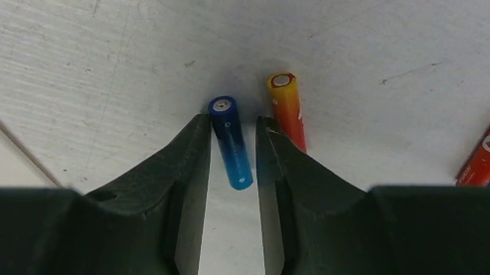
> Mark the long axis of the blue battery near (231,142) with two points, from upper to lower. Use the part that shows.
(219,97) and (243,189)
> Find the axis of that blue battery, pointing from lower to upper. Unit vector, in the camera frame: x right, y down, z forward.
x=-0.17, y=-0.72, z=-0.67
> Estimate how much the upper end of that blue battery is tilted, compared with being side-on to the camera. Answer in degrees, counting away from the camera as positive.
-43
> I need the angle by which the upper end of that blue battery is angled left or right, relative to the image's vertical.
left by 15°
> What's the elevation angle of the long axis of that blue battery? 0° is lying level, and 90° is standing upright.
3°
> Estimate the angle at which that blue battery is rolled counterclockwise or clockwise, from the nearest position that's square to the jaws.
counterclockwise by 11°
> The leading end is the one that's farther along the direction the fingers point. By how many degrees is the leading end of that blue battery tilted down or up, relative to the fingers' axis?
up by 74°
